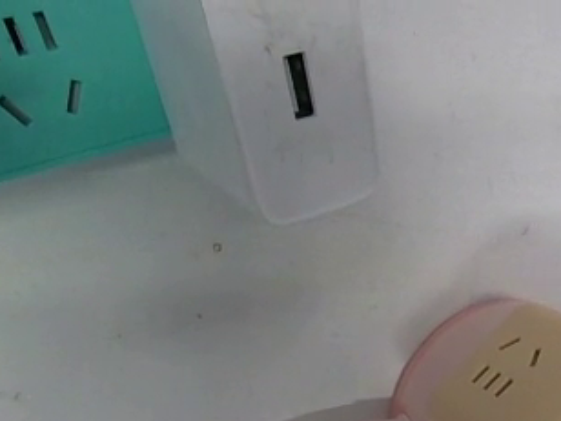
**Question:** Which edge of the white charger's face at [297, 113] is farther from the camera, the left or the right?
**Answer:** right

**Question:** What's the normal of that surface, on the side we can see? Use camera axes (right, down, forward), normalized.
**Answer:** [0.38, 0.22, -0.90]

